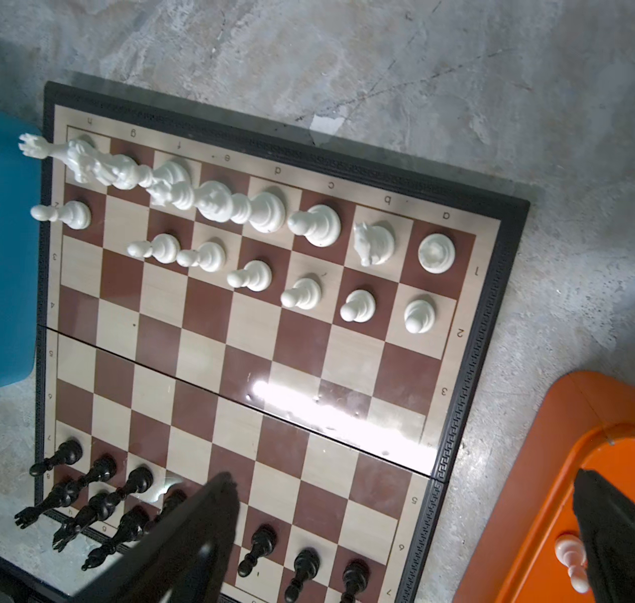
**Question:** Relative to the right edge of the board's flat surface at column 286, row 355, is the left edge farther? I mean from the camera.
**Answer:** Yes

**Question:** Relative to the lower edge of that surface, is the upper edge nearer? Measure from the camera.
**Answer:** Yes

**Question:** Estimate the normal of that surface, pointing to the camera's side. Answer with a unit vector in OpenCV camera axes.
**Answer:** (-0.42, 0.16, -0.89)

